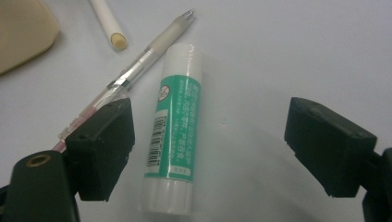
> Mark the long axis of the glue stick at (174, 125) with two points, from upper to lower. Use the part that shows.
(186, 44) and (162, 213)
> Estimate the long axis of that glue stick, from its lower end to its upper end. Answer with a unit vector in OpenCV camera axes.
[0.09, -0.89, 0.45]
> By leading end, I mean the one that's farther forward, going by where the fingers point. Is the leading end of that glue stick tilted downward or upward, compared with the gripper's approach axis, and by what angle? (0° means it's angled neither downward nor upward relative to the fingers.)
45 deg upward
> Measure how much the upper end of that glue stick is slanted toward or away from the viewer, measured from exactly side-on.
26 deg away from the viewer
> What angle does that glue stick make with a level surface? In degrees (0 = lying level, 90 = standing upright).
1 deg
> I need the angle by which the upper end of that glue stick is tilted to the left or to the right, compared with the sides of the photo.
8 deg to the right
